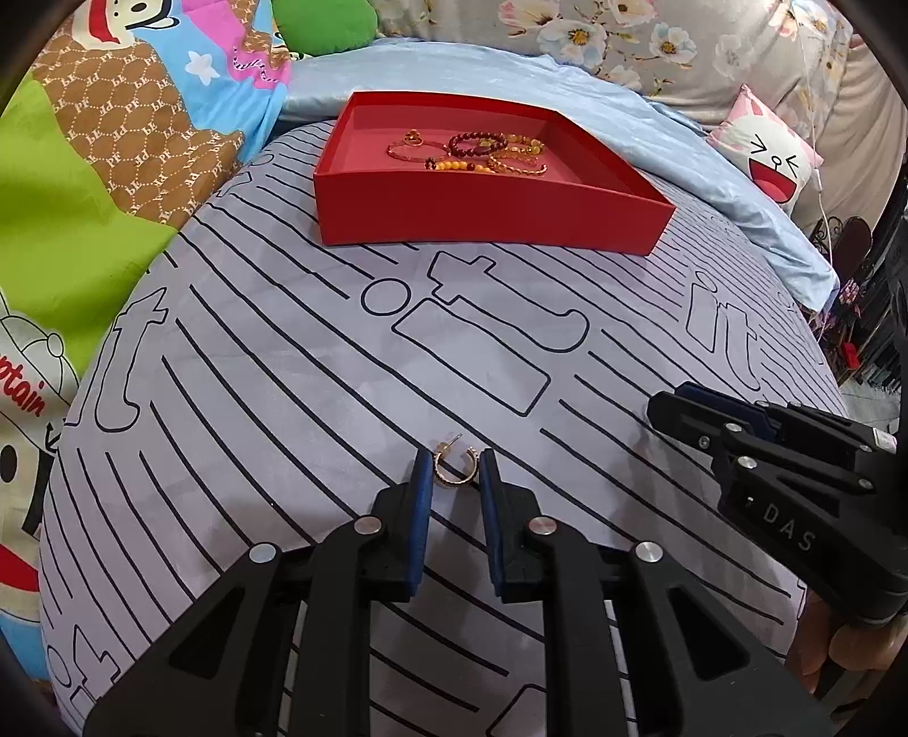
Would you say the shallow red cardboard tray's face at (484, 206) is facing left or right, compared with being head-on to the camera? right
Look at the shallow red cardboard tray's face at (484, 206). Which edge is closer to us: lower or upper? upper
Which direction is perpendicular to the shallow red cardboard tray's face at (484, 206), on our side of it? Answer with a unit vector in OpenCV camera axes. (0.16, 0.85, -0.50)
